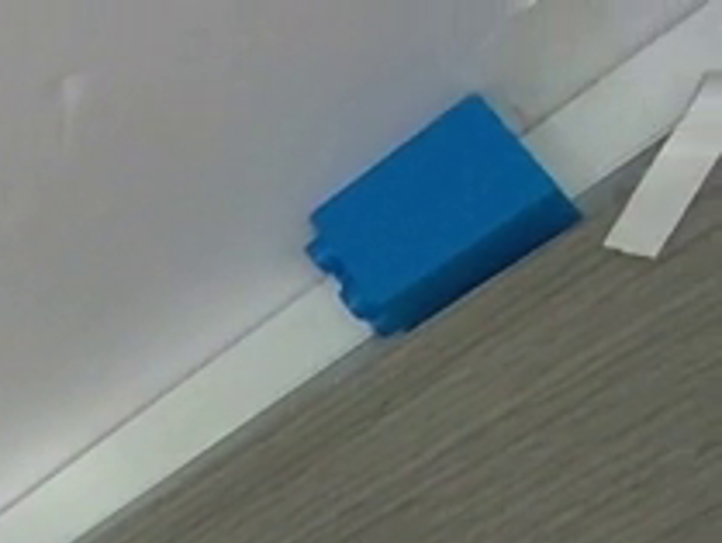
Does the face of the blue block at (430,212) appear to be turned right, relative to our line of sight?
No.

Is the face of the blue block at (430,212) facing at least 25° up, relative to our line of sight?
No.

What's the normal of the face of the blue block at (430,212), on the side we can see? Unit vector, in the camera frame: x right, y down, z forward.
(-0.22, -0.20, -0.95)

